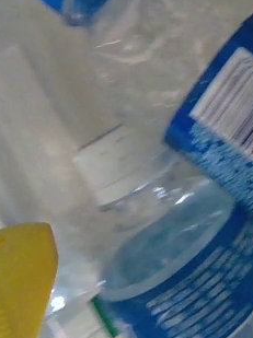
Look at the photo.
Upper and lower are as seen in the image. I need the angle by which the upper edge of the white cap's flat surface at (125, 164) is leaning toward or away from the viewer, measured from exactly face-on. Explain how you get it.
Normal (right, down, forward): (-0.23, 0.47, -0.85)
Result: 28° toward.
